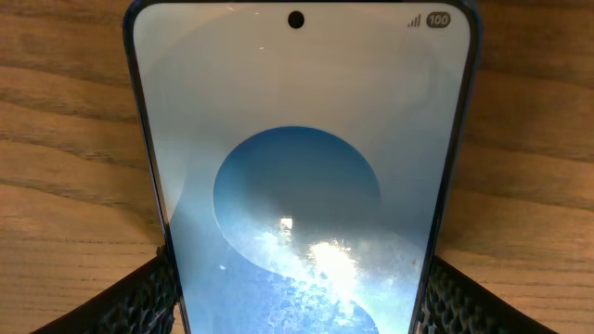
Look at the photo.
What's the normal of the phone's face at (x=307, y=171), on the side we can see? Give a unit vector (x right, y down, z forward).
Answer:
[-0.04, 0.36, -0.93]
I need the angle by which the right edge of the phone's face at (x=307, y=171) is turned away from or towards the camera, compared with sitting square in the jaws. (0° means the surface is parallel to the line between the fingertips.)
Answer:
Towards the camera by 2°
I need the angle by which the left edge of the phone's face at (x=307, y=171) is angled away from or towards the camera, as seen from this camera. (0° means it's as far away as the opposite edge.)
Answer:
0°
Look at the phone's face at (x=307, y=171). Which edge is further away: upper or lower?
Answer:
The lower edge
